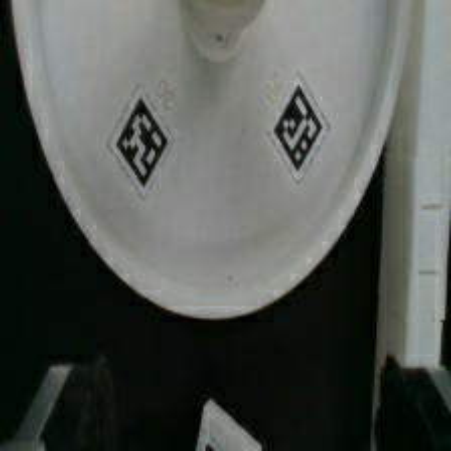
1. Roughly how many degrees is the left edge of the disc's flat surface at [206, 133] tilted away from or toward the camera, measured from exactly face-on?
0 degrees
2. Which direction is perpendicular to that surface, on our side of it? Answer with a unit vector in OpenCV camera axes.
x=0.05, y=0.15, z=-0.99
